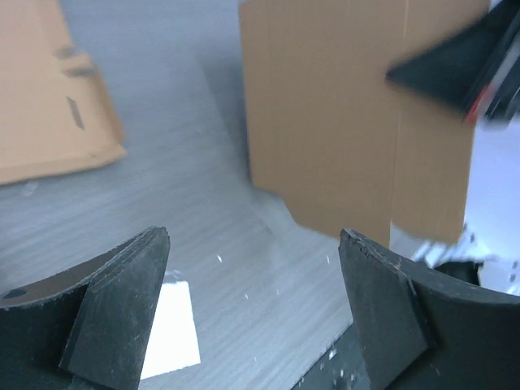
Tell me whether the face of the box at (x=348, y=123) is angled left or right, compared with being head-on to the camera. Left.
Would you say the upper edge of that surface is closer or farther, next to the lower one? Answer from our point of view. Closer.
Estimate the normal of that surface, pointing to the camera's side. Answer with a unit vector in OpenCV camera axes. [-0.73, 0.33, -0.59]
